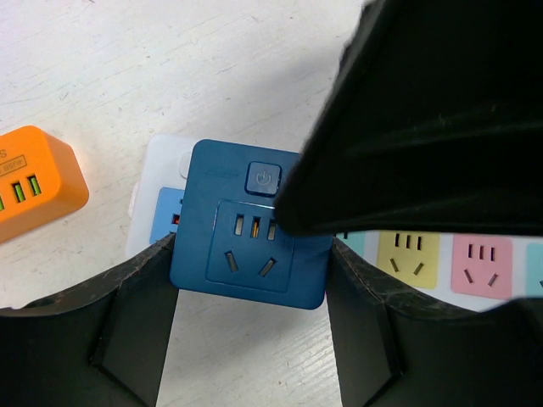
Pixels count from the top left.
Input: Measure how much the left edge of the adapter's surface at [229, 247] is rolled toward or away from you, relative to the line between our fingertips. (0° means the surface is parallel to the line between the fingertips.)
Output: 0°
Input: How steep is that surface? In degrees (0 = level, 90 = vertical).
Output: 2°
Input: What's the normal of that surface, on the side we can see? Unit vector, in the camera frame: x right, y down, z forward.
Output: (0.00, -0.16, -0.99)
